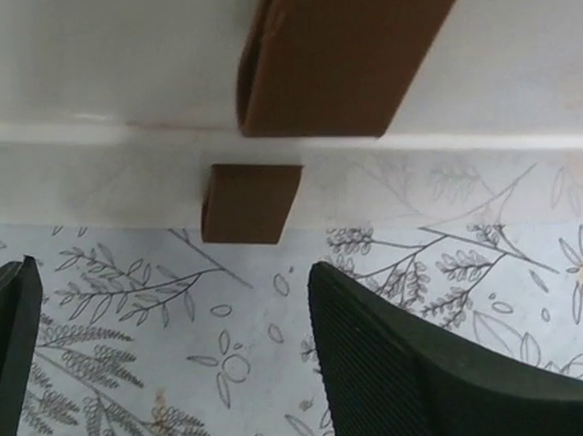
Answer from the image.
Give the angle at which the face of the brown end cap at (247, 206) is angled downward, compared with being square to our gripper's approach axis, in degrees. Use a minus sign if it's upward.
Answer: 16
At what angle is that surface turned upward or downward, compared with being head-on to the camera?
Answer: 68 degrees downward
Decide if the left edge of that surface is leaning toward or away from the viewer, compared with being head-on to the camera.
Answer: Toward the viewer
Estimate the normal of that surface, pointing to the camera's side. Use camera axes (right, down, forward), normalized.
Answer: [0.13, 0.93, -0.35]
